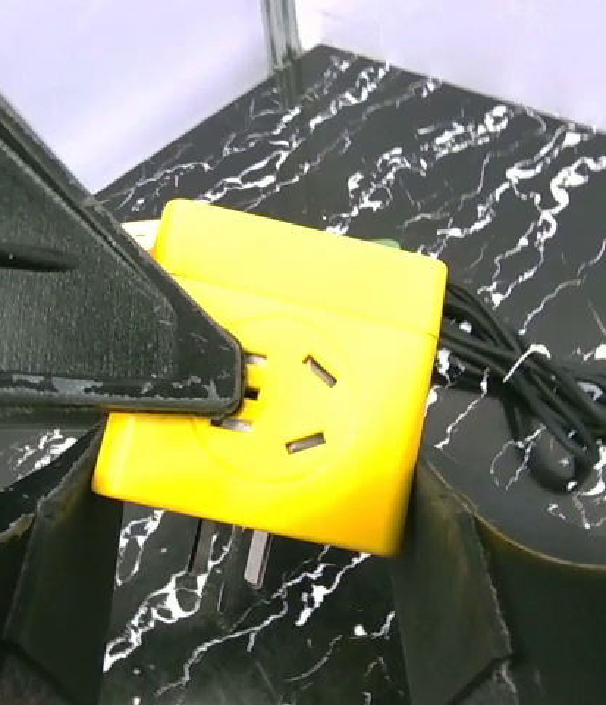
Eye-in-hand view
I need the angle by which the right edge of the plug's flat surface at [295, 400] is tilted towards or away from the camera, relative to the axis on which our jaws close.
away from the camera by 2°
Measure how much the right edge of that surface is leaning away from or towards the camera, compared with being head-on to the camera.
away from the camera by 5°
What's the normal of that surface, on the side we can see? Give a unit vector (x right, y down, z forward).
(0.11, -0.15, -0.98)
